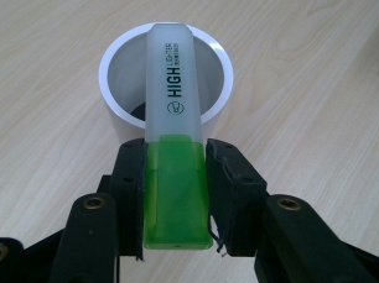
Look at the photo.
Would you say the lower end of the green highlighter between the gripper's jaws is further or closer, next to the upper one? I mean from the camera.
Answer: closer
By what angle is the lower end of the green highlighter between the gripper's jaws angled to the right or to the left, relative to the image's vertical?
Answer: 3 deg to the right
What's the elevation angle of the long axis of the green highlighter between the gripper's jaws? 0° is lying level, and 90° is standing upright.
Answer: 5 deg
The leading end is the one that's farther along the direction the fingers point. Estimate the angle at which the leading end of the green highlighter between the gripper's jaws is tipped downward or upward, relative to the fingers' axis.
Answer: 44 deg upward
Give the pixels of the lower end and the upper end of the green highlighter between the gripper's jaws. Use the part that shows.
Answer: 177,249 and 167,23
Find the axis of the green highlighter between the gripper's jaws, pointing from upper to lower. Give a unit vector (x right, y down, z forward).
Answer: (0.07, 0.87, -0.49)
